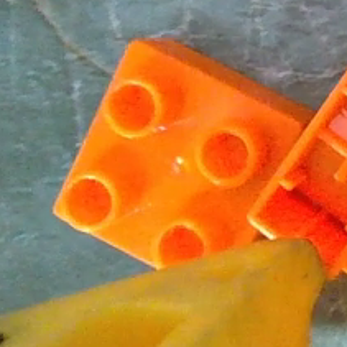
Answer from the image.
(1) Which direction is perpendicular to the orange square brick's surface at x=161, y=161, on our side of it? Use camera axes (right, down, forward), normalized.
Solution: x=-0.44, y=0.12, z=-0.89
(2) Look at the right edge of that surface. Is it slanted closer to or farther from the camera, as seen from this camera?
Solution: closer to the camera
